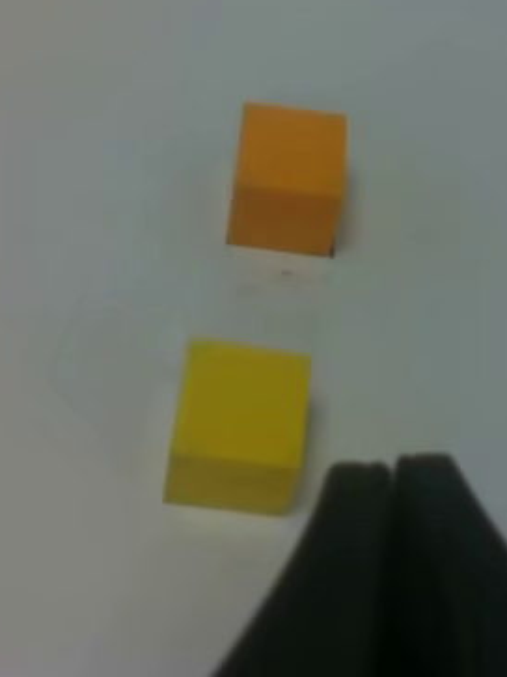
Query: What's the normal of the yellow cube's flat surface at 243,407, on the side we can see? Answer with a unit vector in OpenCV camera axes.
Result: x=0.17, y=-0.42, z=-0.89
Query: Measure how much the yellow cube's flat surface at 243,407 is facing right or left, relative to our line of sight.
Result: right by 10°
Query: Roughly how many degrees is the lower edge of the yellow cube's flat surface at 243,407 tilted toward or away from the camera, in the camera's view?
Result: toward by 22°
